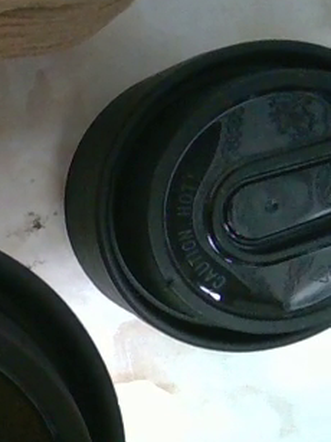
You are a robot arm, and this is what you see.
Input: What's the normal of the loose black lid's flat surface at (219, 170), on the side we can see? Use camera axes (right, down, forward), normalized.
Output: [0.45, 0.07, -0.89]
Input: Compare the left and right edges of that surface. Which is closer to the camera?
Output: Left.
